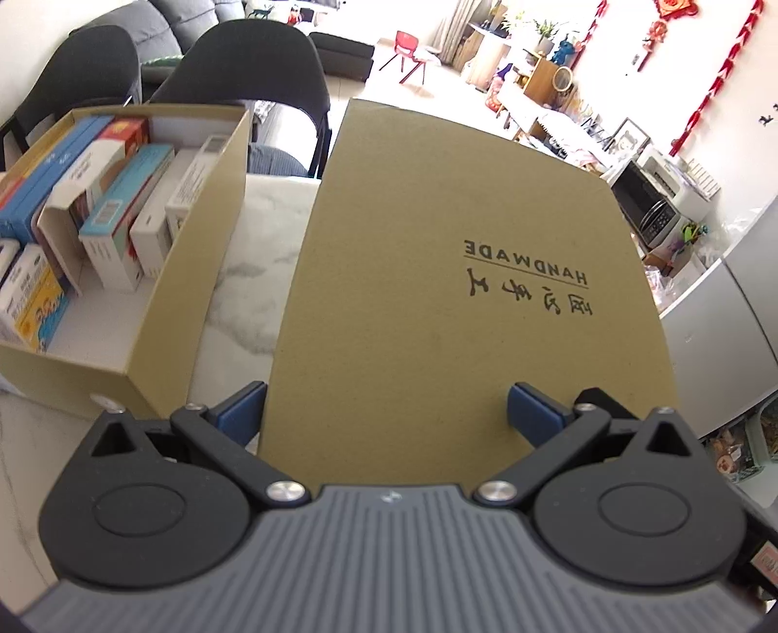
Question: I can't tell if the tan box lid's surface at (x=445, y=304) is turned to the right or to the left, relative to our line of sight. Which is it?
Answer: Right

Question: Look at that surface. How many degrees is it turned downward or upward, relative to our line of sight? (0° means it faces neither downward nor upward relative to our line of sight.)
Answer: 33 degrees up

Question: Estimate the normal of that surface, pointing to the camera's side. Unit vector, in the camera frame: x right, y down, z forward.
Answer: x=0.19, y=-0.48, z=-0.85

